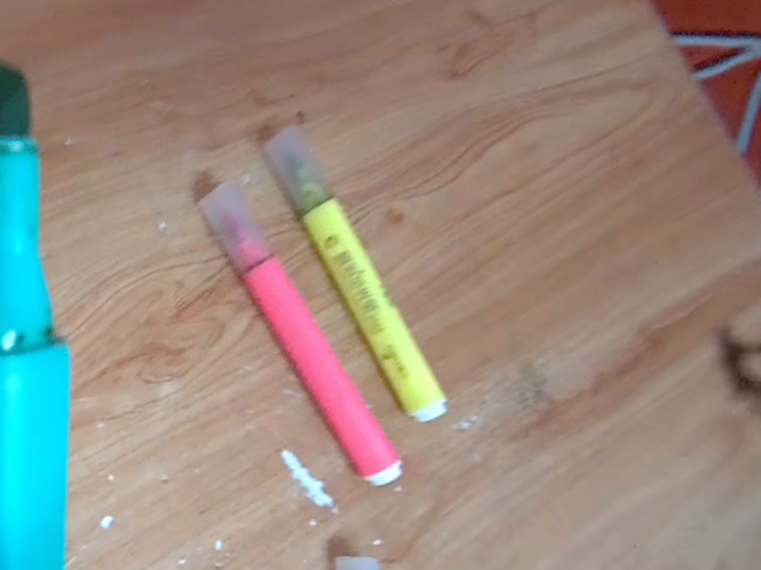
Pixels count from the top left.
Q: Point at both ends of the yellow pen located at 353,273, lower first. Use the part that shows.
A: 432,419 and 276,133
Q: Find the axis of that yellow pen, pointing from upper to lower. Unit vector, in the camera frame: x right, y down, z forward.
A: x=0.47, y=0.88, z=0.03
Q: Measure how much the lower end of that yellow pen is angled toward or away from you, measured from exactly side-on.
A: 0°
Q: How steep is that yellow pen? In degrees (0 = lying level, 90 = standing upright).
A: 0°
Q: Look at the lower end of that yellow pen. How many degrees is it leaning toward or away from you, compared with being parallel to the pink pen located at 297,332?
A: toward me by 1°
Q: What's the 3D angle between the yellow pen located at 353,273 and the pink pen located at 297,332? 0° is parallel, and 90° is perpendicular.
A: 3°
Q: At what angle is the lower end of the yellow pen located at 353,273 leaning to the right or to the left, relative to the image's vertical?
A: to the right by 29°
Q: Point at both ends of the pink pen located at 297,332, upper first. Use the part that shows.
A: 212,190 and 387,484
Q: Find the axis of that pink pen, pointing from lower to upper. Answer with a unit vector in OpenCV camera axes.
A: x=-0.51, y=-0.86, z=-0.06
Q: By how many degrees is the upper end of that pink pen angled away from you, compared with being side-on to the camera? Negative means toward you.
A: -3
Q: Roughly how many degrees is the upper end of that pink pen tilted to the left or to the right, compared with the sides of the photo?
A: to the left by 31°
